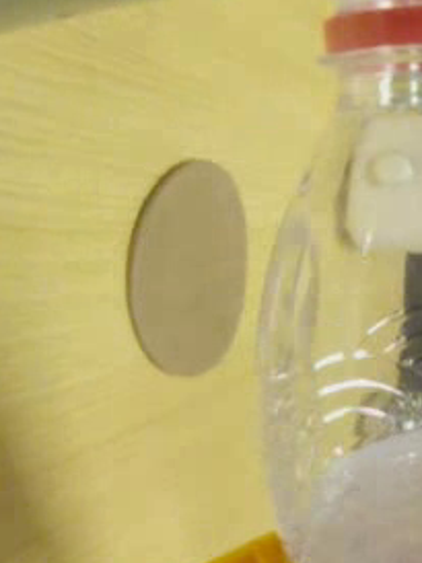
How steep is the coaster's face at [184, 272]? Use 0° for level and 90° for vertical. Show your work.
Normal (right, down, forward): x=0.86, y=0.05, z=-0.51
Up: x=0.86, y=0.05, z=-0.50
Result: 1 deg
